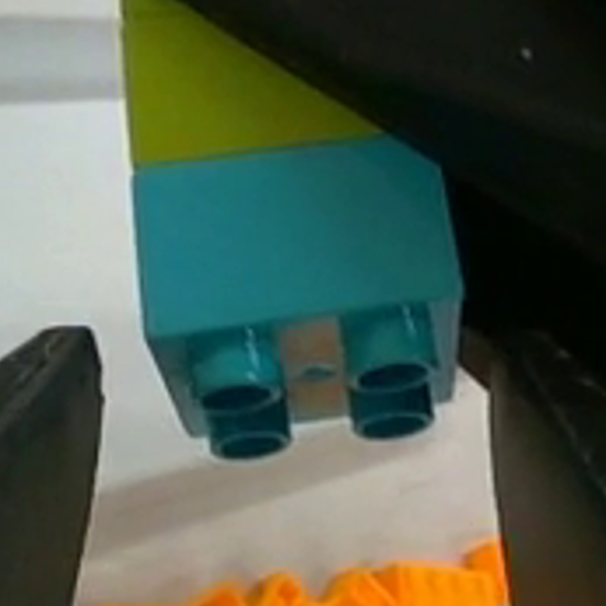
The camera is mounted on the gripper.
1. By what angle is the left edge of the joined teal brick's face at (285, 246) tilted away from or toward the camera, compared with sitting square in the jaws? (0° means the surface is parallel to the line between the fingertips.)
3° away
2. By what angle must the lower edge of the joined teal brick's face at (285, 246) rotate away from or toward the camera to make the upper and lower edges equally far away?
turn it 23° away from the camera
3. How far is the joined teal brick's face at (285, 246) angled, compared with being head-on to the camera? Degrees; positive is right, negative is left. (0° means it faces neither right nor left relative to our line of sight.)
-7
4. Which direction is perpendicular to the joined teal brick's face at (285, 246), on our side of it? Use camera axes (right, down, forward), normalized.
[-0.10, -0.35, -0.93]
